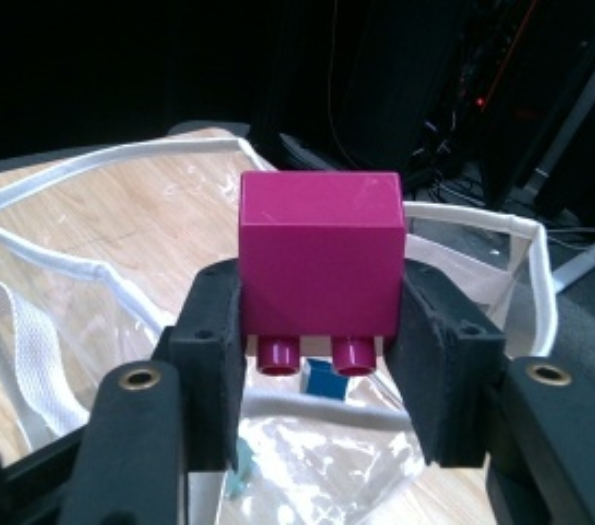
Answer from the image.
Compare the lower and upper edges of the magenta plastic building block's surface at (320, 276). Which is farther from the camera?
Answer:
the lower edge
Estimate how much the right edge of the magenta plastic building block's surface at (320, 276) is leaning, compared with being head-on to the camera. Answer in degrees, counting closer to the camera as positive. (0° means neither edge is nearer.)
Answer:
-4
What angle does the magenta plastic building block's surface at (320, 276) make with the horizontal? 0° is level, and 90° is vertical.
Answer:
61 deg
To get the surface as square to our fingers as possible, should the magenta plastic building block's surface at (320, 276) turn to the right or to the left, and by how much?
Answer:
turn it 1 deg to the right
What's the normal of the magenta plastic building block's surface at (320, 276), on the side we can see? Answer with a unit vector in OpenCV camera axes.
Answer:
(0.03, 0.22, -0.98)
